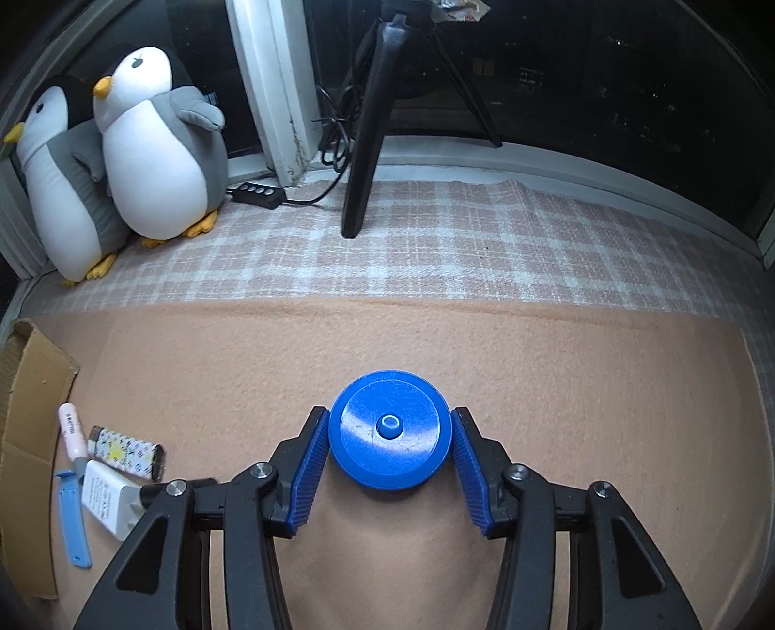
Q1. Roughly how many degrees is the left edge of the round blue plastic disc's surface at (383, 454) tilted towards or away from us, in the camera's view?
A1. 4 degrees away.

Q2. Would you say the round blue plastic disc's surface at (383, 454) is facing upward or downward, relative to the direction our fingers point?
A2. Up.

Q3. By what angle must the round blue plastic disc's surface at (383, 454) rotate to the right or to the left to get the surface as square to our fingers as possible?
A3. Turn it 4 degrees right.

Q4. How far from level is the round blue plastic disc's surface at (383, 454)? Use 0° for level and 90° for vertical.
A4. 4 degrees.

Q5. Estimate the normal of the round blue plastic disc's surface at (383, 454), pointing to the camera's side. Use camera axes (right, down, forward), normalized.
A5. [-0.06, -0.53, -0.84]

